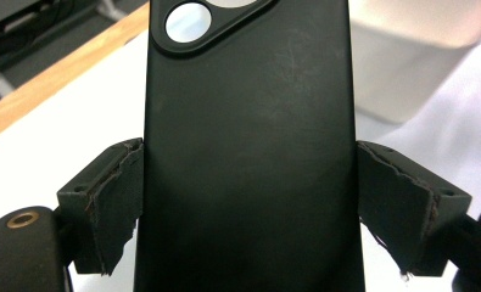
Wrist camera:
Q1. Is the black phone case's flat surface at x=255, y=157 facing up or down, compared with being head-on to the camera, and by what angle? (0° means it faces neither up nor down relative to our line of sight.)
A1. 5° up.

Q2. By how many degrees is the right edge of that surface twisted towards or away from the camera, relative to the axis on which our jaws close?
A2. 4° towards.

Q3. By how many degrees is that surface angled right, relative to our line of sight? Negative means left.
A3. 3

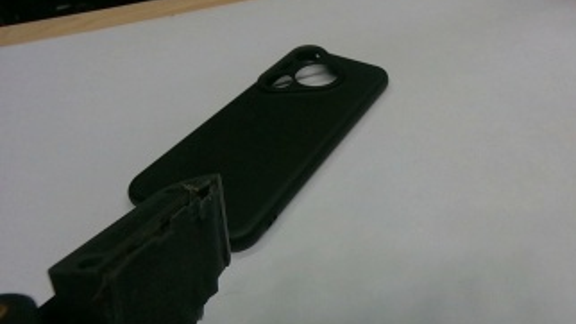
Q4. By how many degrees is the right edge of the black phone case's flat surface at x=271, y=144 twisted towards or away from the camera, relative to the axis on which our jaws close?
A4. 2° away.

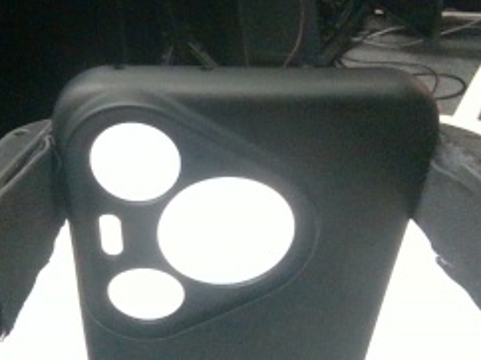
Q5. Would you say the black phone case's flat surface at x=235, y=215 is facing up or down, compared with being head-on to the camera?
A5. Down.

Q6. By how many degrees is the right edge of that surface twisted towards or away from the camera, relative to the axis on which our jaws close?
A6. 1° away.

